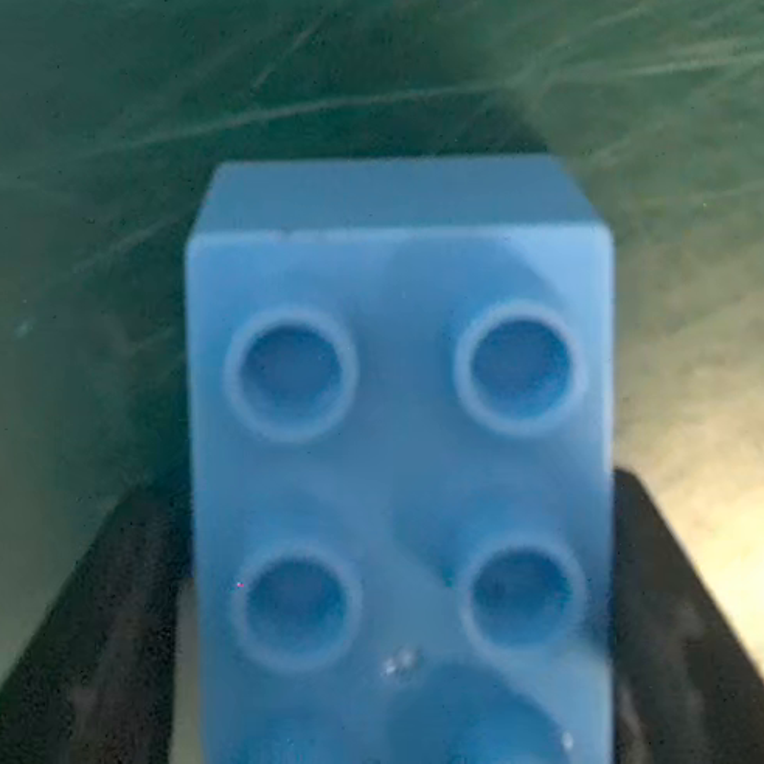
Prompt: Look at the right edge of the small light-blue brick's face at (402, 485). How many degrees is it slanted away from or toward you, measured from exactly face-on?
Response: Away by 3°

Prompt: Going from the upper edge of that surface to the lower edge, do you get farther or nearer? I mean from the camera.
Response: Farther

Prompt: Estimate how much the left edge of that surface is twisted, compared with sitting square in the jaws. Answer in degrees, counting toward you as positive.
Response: 1

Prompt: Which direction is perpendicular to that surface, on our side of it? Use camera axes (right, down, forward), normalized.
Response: [0.04, 0.37, -0.93]

